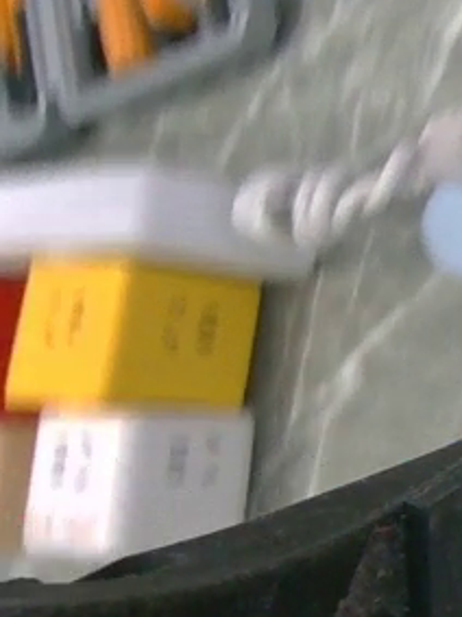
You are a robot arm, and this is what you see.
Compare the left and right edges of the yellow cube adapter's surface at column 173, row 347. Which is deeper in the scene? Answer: right
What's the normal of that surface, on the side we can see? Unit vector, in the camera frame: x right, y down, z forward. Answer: [0.58, 0.02, -0.81]
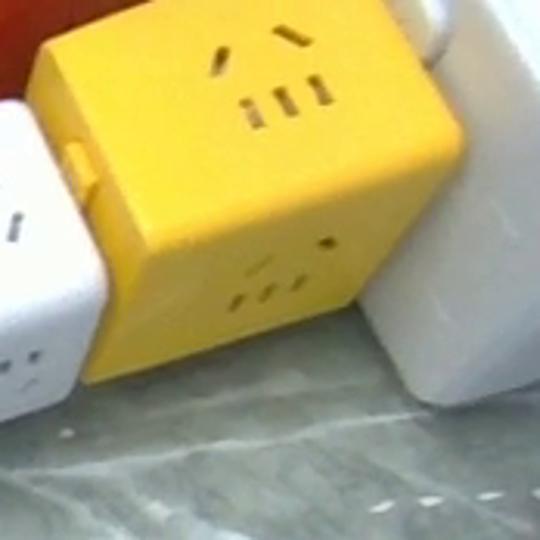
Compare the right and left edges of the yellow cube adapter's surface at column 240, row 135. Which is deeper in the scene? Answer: right
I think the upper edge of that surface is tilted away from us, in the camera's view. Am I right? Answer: yes
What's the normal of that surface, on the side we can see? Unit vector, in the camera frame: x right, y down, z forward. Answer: [0.24, -0.49, -0.83]
